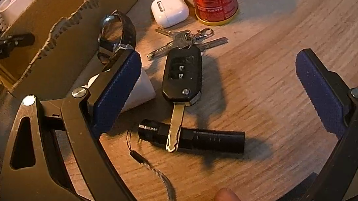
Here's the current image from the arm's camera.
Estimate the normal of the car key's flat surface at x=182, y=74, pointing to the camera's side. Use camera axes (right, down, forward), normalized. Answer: (-0.25, -0.51, -0.83)
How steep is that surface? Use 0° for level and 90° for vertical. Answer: 8°
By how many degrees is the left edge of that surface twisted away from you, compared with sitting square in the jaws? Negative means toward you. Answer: 7
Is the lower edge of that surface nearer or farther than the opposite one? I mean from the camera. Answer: nearer
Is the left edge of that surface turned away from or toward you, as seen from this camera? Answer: away from me
